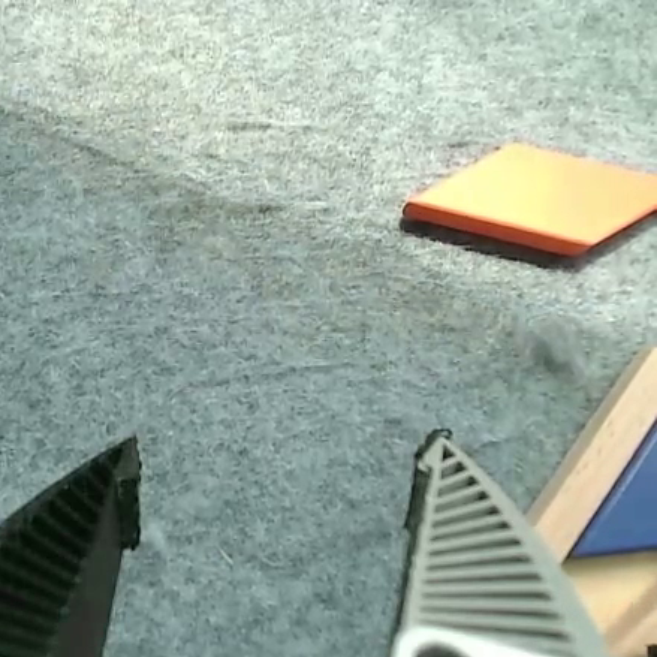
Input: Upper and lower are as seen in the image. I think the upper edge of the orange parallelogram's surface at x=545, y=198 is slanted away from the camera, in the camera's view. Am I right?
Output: Yes
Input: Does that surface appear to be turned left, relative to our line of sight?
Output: No
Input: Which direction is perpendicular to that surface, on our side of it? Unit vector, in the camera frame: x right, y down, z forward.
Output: (0.20, -0.28, -0.94)
